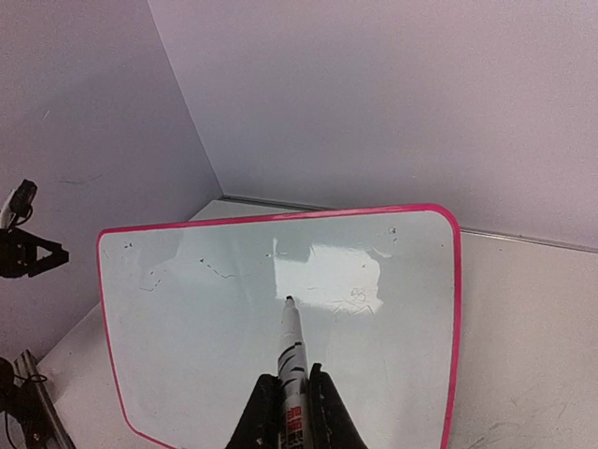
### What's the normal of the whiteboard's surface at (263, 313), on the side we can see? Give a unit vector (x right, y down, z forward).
x=-0.30, y=0.05, z=-0.95

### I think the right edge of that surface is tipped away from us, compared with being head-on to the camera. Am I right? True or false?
false

